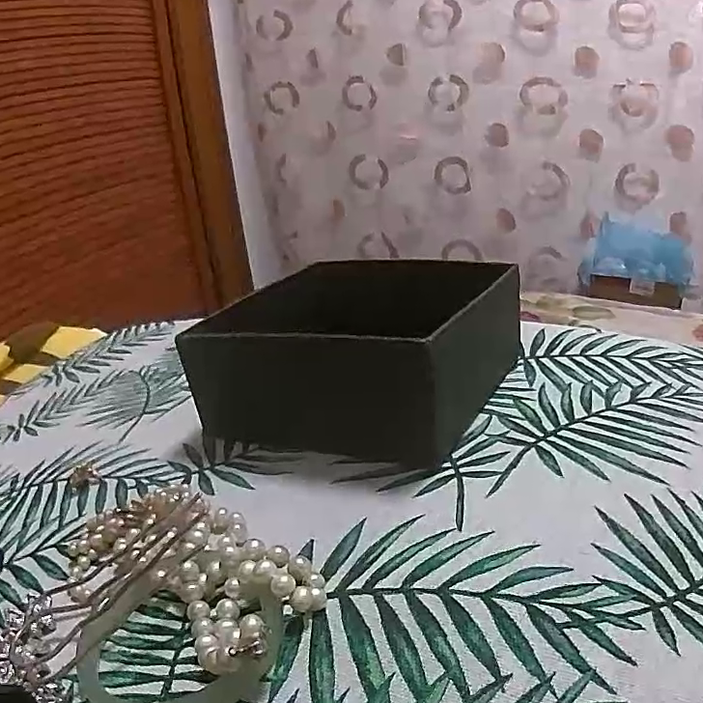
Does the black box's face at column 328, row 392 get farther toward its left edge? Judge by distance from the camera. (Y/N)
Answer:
Y
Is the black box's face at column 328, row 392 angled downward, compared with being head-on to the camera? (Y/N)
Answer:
Y
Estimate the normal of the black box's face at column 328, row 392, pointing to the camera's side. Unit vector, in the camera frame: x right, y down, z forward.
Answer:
x=-0.47, y=0.39, z=-0.79
